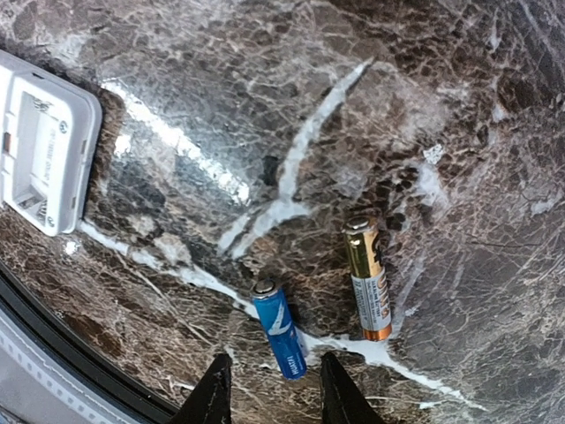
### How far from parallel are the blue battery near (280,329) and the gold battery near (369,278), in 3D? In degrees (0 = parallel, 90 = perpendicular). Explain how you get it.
Ends: upper (261,280); lower (299,378)
Axis, lower to upper (right, down, forward): x=-0.26, y=-0.90, z=-0.36
Other ends: upper (356,216); lower (379,341)
Other axis, lower to upper: x=-0.29, y=-0.90, z=-0.33
Result: 3 deg

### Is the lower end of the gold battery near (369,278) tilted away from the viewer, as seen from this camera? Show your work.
Ends: lower (379,341); upper (356,216)
Axis, upper to lower (right, down, forward): x=0.29, y=0.90, z=0.33
Result: yes

